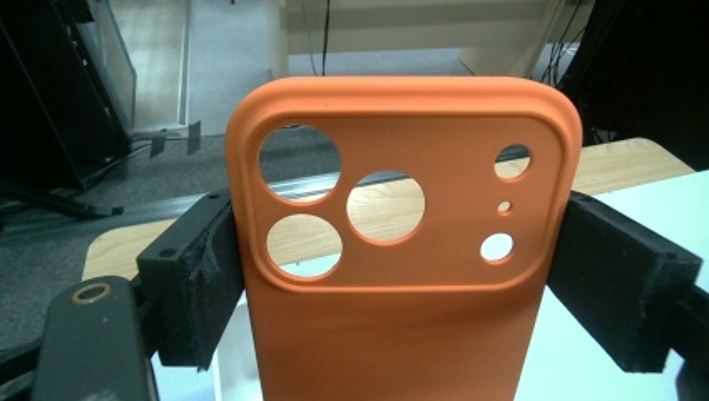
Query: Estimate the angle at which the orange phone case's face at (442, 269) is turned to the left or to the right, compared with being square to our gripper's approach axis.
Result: 1 degree to the right
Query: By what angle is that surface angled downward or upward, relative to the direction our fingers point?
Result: 4 degrees downward
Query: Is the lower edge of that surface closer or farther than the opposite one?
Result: farther
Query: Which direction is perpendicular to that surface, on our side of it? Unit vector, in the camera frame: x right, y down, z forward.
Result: [0.02, 0.37, -0.93]
